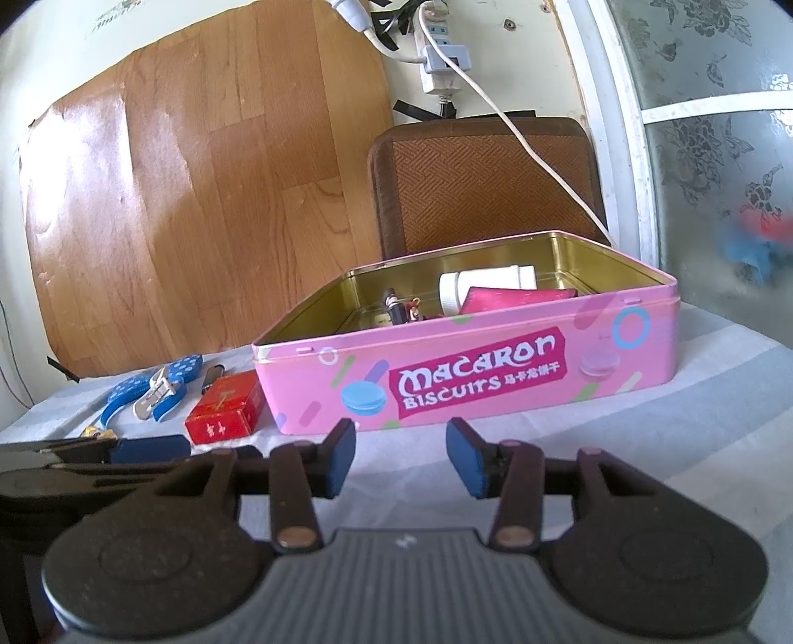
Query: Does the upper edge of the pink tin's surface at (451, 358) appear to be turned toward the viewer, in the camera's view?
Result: Yes.
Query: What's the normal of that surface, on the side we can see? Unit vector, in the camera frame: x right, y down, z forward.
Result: [-0.13, 0.32, -0.94]
